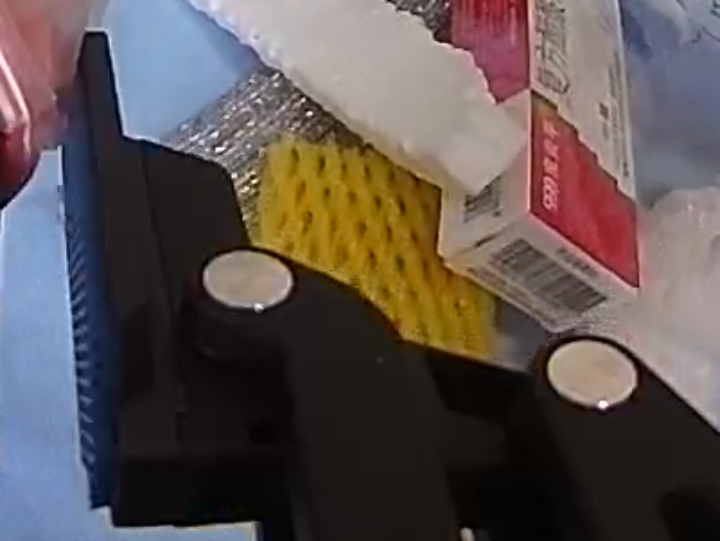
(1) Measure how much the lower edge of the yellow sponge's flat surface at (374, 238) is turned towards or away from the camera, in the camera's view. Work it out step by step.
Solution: Normal (right, down, forward): [0.30, -0.46, -0.83]
Result: towards the camera by 31 degrees
